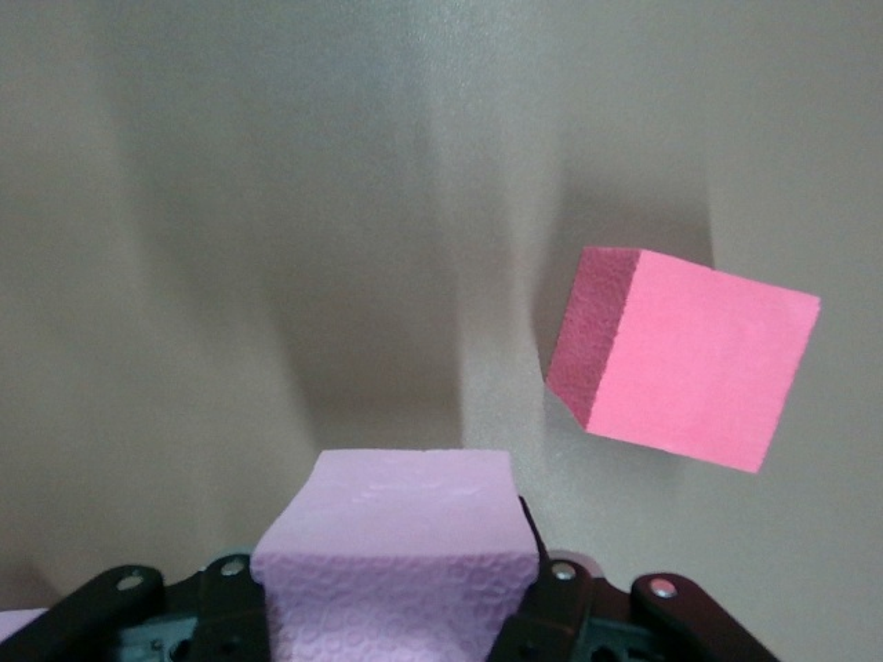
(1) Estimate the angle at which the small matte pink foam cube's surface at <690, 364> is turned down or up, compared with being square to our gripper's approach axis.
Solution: 5 deg down
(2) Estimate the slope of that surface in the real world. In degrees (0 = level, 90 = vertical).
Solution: 1 deg
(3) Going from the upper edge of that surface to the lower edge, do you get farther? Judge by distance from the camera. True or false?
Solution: true
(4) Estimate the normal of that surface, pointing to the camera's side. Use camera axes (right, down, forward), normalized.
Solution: (0.01, 0.16, -0.99)
